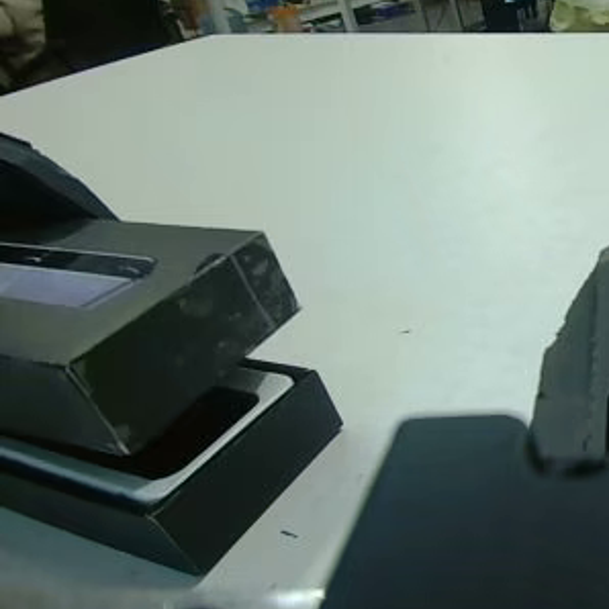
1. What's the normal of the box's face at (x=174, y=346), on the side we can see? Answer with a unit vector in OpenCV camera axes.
[0.70, 0.11, -0.71]
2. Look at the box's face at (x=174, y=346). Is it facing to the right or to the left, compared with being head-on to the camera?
right
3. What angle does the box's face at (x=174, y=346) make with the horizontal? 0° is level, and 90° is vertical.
90 degrees
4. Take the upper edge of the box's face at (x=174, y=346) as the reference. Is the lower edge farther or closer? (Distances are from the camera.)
farther
